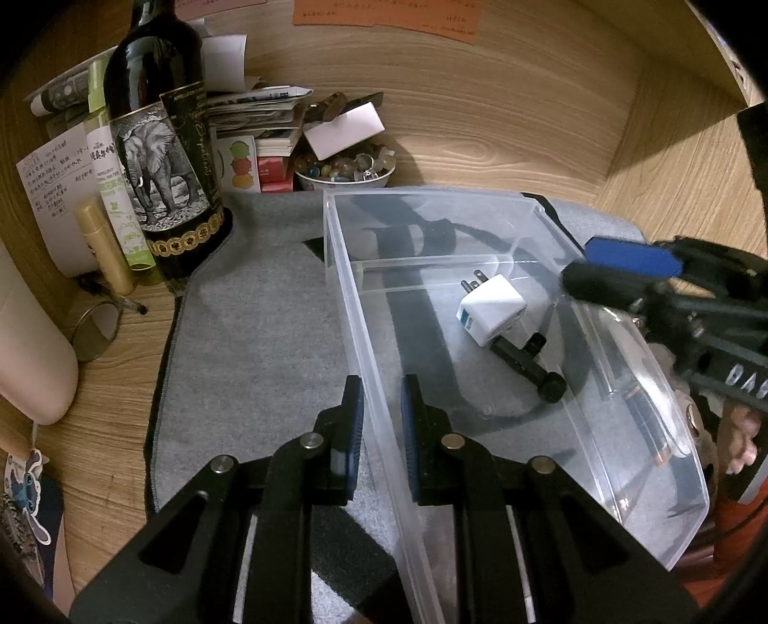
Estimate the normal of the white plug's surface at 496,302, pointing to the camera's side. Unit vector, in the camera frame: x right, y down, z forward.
(-0.15, -0.37, -0.92)
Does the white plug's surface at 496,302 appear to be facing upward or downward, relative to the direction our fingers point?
upward
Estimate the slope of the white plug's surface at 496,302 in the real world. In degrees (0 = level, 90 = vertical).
23 degrees
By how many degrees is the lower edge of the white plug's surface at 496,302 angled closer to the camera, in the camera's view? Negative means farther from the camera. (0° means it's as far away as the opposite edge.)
24
